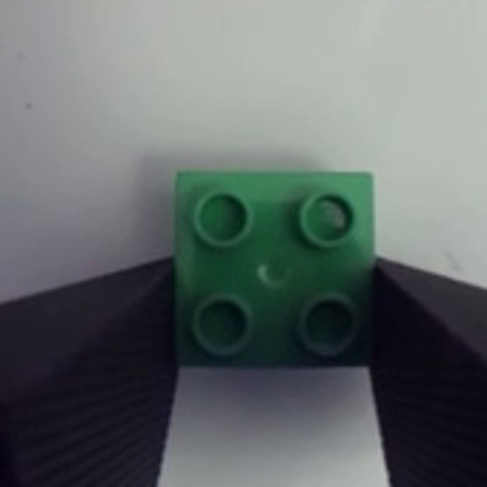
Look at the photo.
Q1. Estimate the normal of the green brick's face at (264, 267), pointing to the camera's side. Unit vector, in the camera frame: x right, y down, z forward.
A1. (-0.06, 0.08, -0.99)

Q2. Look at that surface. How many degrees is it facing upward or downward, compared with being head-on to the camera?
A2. Down by 7°

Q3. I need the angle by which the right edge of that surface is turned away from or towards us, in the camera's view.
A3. Towards by 2°

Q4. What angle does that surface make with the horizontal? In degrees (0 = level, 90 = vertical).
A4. 7°

